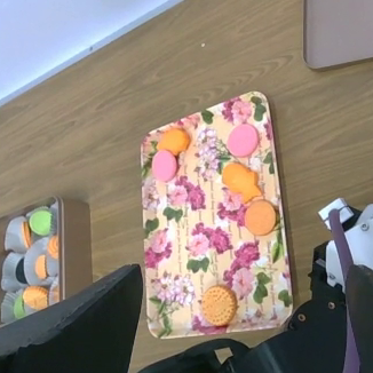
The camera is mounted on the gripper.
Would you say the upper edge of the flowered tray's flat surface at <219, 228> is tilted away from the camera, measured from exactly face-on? yes
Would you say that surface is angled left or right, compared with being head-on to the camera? left
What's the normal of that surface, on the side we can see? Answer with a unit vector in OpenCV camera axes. x=-0.61, y=-0.21, z=-0.76
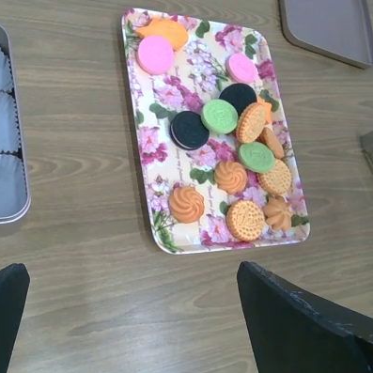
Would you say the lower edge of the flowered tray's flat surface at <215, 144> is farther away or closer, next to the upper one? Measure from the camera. closer
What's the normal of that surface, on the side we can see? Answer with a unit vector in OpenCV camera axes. x=0.47, y=-0.31, z=-0.83
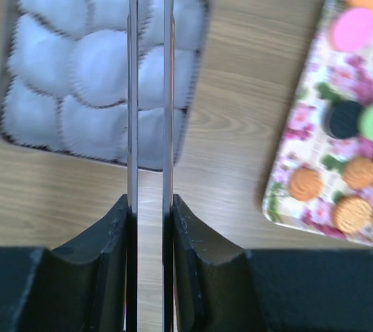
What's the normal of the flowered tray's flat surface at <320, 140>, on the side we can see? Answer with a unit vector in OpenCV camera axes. x=0.17, y=0.17, z=-0.97
